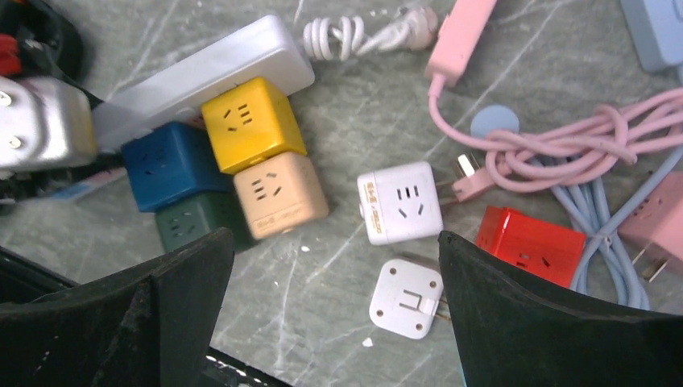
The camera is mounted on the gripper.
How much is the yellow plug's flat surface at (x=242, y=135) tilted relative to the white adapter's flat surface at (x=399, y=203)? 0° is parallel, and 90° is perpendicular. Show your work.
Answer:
Normal (right, down, forward): [-0.19, 0.00, -0.98]
Other normal: [-0.17, 0.02, -0.99]
Result: 2 degrees.
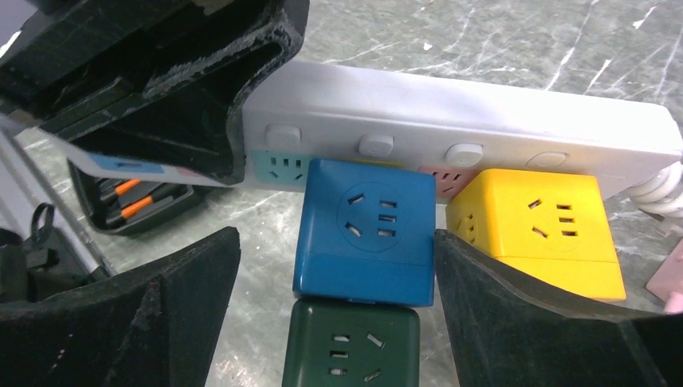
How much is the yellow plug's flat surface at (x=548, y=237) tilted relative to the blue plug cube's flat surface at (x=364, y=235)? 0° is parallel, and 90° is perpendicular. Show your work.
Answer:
Normal (right, down, forward): [0.07, -0.39, -0.92]
Other normal: [0.10, -0.34, -0.93]
Result: 4 degrees.
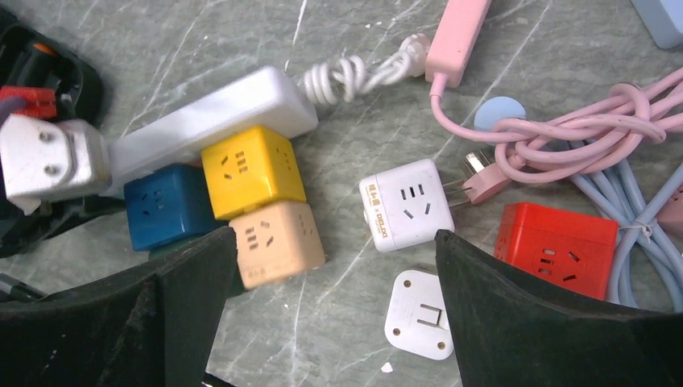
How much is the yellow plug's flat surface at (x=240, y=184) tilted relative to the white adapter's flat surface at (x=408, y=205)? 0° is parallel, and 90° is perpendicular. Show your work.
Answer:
Normal (right, down, forward): [-0.29, -0.05, -0.96]
Other normal: [-0.25, -0.08, -0.96]
Result: 3 degrees.
